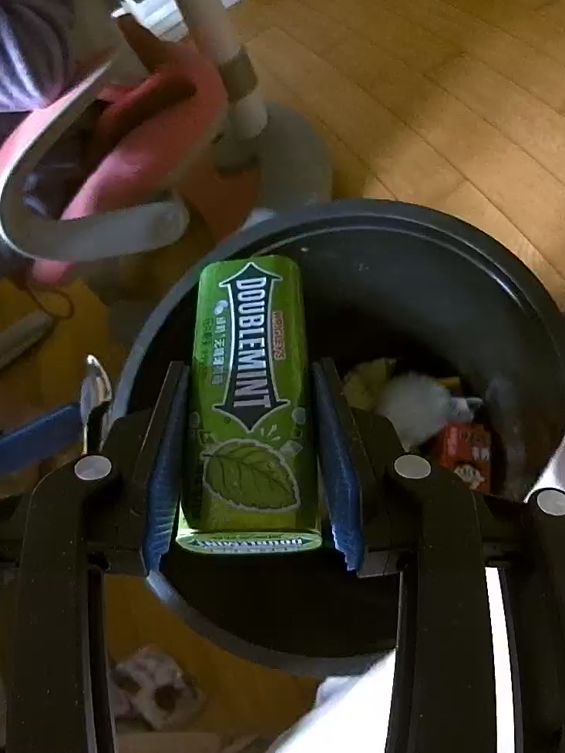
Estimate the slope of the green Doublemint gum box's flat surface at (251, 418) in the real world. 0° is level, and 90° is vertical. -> 27 deg.
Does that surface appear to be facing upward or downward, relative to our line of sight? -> Upward.
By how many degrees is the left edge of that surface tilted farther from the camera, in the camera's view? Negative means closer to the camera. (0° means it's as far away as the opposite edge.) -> 3
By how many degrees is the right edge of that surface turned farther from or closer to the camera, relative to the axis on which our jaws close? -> 4 deg closer to the camera.
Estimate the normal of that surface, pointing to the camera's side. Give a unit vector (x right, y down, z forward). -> [0.00, -0.53, -0.85]
